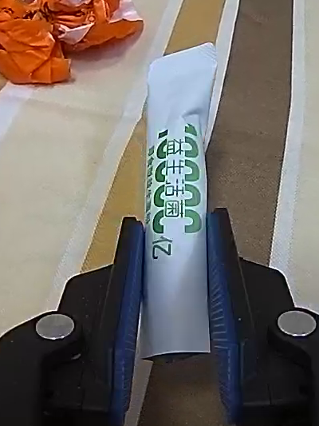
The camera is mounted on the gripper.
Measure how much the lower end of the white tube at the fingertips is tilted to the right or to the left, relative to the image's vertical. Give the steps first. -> Ends: lower 175,357; upper 176,42
Result: 0 deg
